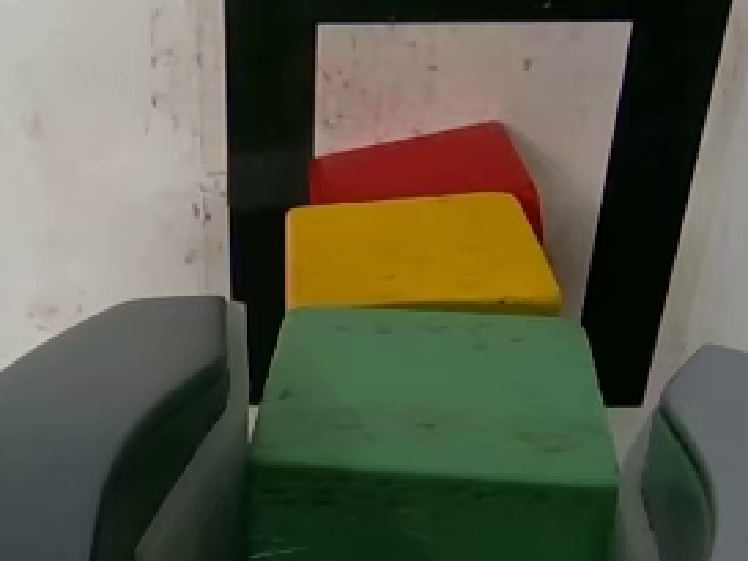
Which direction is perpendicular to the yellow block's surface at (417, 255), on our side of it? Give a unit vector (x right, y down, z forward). x=-0.05, y=-0.85, z=-0.53
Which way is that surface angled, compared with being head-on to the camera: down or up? up
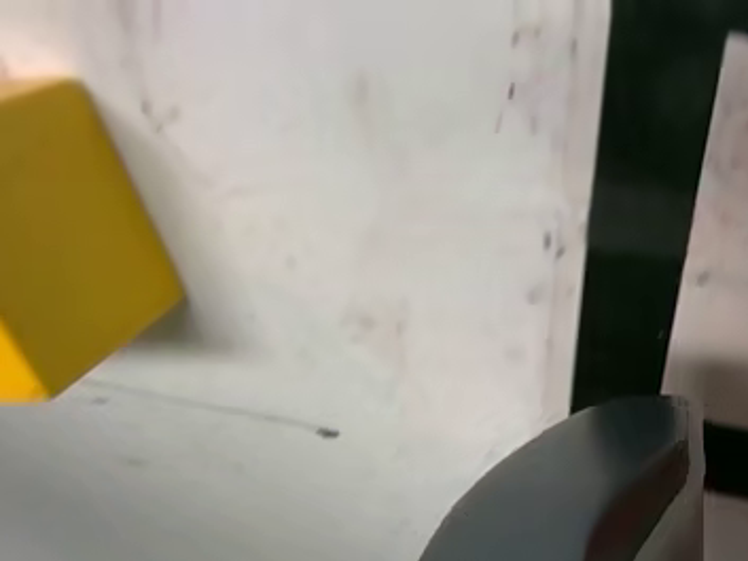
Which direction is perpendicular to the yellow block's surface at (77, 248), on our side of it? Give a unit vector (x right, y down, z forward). x=0.90, y=-0.10, z=-0.44
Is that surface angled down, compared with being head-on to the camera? no
